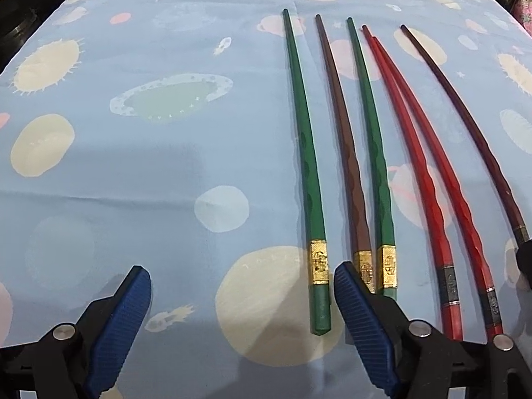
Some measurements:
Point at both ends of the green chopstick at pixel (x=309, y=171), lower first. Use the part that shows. (x=321, y=335) and (x=284, y=9)
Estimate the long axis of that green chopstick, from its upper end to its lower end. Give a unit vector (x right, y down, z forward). (0.02, 0.88, -0.47)
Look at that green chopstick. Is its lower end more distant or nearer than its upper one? Nearer
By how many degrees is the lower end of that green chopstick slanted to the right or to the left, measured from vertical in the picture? 6° to the right
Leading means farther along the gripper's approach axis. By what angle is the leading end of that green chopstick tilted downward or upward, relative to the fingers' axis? 43° upward
